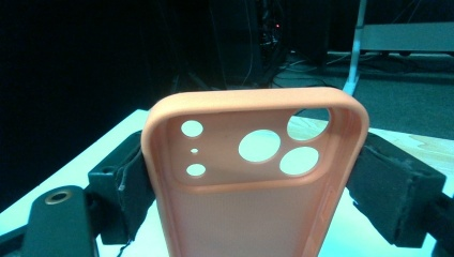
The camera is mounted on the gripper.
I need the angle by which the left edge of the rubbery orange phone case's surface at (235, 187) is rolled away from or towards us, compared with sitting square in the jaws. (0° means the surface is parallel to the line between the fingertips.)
3 deg towards
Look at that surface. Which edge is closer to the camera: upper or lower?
upper
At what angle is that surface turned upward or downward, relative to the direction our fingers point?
8 deg down
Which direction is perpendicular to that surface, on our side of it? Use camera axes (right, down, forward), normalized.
[0.06, 0.42, -0.90]
